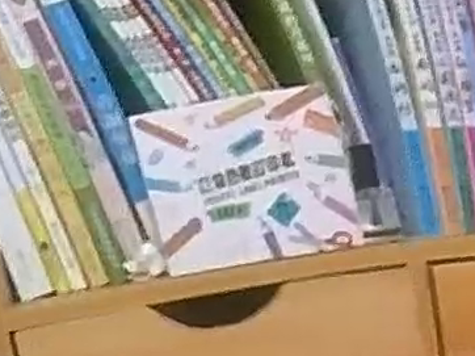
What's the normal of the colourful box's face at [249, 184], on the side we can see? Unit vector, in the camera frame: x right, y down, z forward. (0.09, -0.09, -0.99)
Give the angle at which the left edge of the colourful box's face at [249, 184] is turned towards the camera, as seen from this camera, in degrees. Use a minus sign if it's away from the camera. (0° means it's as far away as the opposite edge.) 6
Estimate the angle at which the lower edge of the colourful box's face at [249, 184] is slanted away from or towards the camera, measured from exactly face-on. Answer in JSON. {"direction": "towards", "degrees": 5}
